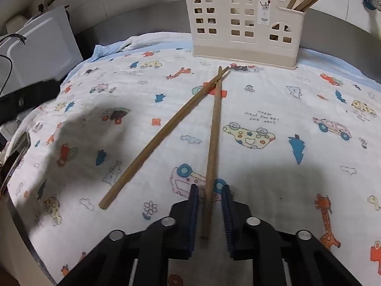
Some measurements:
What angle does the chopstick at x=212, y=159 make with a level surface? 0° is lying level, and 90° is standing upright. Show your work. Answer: Ends: upper x=219, y=79; lower x=204, y=238
Axis, lower to upper (right, down, forward): (0.15, -0.79, 0.59)
Up: (-0.16, -0.62, -0.77)
Result: 0 degrees
